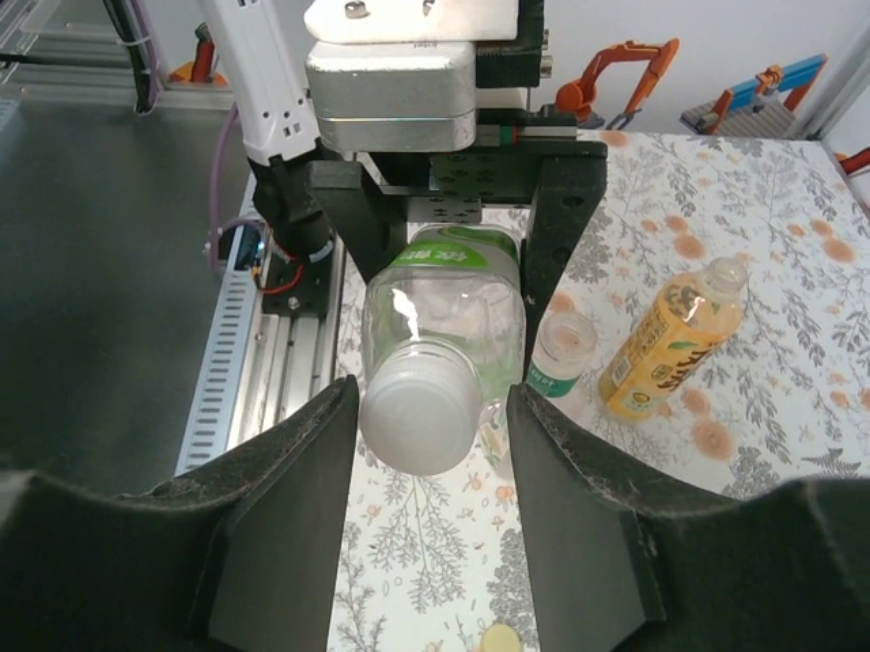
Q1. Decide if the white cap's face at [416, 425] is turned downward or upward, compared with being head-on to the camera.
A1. down

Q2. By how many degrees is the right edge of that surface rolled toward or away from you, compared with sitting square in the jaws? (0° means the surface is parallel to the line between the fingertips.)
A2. toward by 4°

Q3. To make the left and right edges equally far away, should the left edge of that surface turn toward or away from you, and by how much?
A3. turn it toward me by 8°

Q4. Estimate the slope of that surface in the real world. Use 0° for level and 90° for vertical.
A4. 55°

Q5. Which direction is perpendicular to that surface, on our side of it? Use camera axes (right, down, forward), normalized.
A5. (-0.09, 0.36, -0.93)

